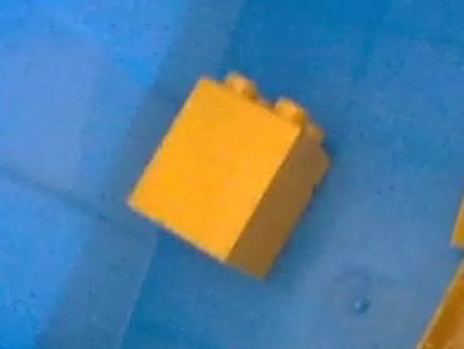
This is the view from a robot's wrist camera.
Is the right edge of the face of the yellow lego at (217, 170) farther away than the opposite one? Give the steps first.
Normal (right, down, forward): [-0.32, -0.22, -0.92]
Result: No
